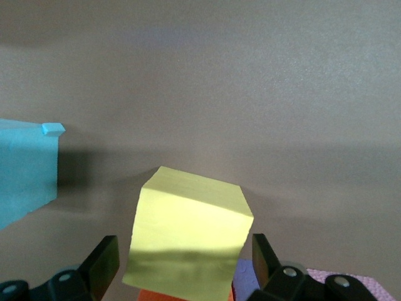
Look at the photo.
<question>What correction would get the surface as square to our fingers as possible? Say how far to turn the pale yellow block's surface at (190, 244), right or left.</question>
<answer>Turn it 2° right</answer>
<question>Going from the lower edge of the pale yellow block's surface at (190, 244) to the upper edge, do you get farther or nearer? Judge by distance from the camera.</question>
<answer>Nearer</answer>
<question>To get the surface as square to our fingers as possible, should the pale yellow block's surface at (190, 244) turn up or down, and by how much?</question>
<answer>Turn it 1° up</answer>
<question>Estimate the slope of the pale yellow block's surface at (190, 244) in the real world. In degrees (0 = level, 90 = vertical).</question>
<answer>1°</answer>
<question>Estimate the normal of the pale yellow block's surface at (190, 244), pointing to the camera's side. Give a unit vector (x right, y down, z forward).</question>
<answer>[-0.03, 0.12, -0.99]</answer>
